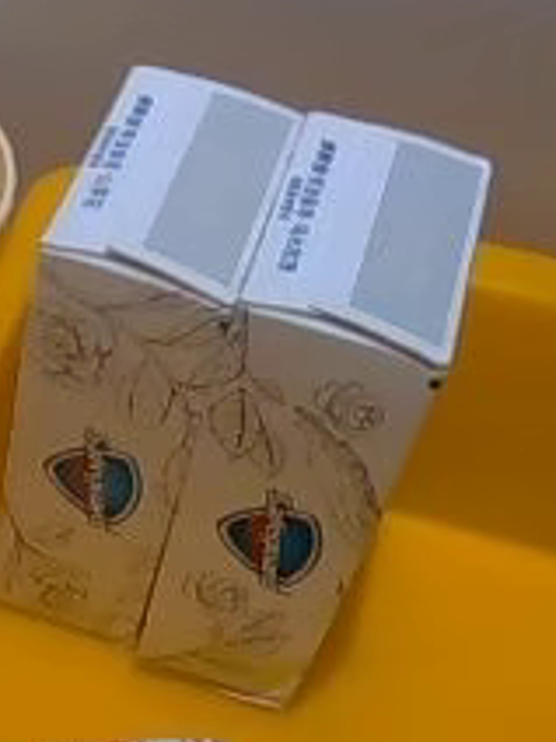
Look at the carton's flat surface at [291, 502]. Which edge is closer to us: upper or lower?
Upper.
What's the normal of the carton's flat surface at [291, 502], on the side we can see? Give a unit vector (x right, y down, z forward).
[-0.22, 0.59, -0.78]
